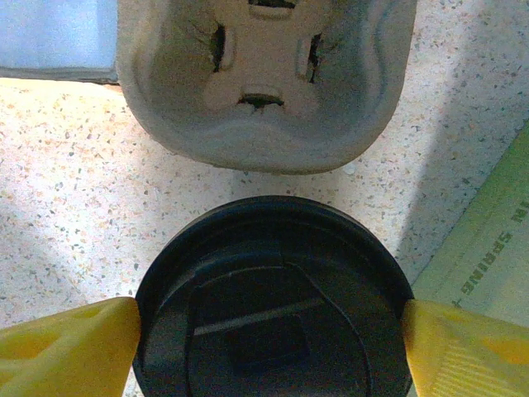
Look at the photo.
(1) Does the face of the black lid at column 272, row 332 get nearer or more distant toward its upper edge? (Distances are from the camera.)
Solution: nearer
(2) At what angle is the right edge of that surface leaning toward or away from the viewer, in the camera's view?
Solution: 1 degree toward
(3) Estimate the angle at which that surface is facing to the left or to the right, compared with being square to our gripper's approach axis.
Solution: 1 degree left
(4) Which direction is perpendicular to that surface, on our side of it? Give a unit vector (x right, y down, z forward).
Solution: [-0.03, 0.24, -0.97]
